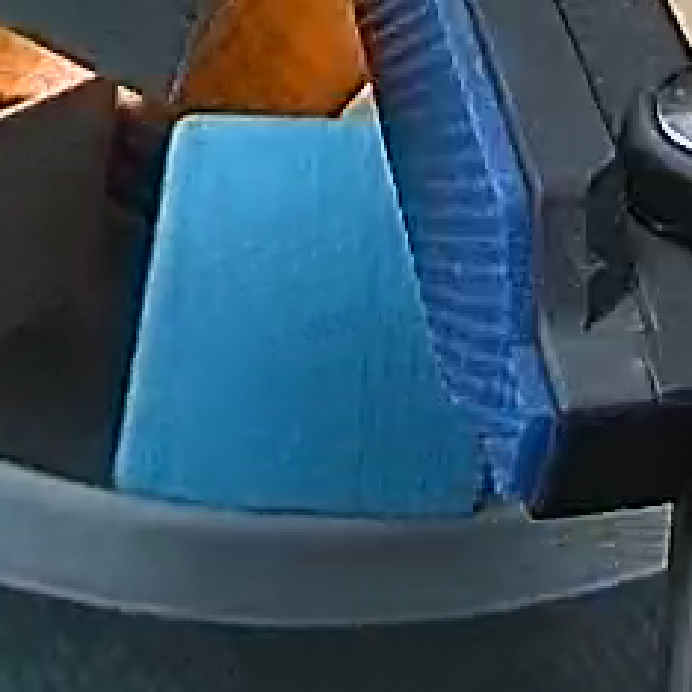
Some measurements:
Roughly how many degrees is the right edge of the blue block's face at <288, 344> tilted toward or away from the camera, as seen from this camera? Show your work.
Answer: Normal (right, down, forward): (0.03, -0.38, -0.92)
Result: away by 1 deg
